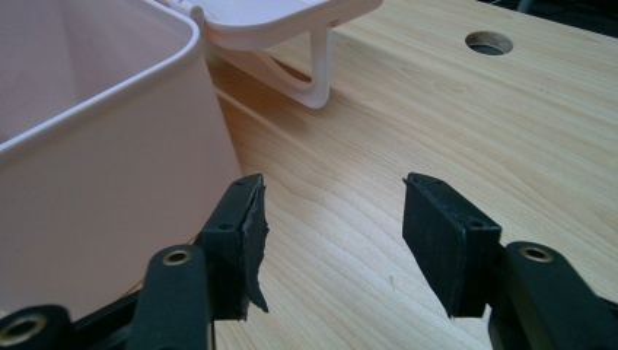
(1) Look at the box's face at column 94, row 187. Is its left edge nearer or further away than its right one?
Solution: Nearer
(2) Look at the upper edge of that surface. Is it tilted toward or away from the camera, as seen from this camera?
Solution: Toward the camera
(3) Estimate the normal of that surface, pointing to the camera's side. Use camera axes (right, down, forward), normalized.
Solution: (0.74, 0.53, -0.41)
